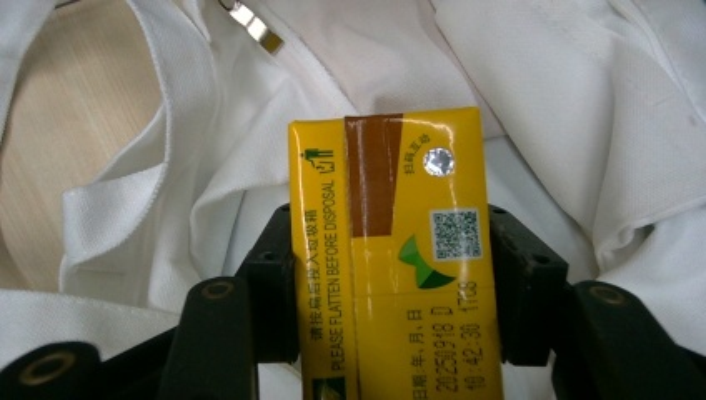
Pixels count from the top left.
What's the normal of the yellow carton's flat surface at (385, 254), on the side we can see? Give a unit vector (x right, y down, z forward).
x=-0.09, y=-0.03, z=-1.00

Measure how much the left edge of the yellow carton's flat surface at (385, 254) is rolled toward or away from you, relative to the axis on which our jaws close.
5° away

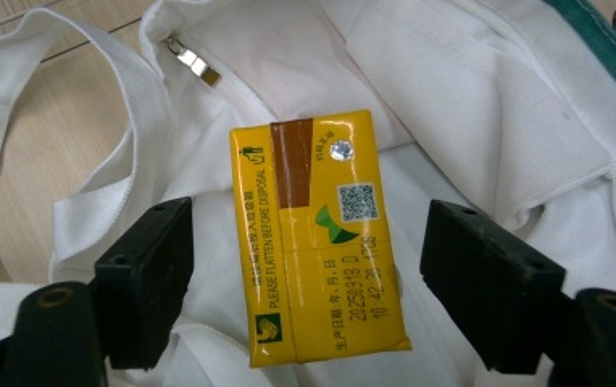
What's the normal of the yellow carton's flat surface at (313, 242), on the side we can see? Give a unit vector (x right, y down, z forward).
x=0.05, y=-0.20, z=-0.98

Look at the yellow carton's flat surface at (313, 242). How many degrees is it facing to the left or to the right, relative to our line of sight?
4° right

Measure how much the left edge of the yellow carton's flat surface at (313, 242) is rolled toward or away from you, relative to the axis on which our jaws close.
3° away

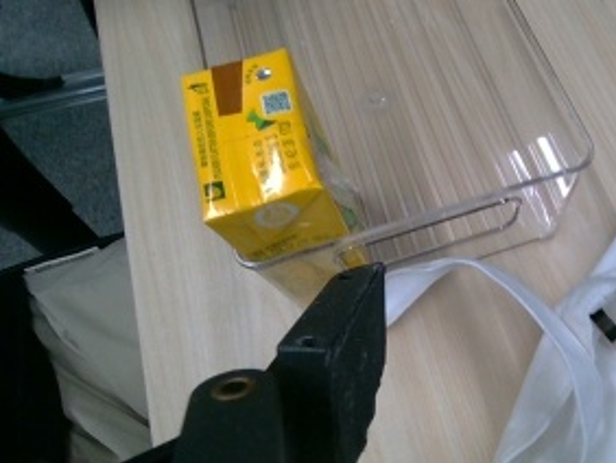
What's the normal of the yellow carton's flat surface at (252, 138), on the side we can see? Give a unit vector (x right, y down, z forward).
x=-0.29, y=-0.40, z=-0.87

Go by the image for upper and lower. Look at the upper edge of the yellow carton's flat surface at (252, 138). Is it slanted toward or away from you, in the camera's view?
Away

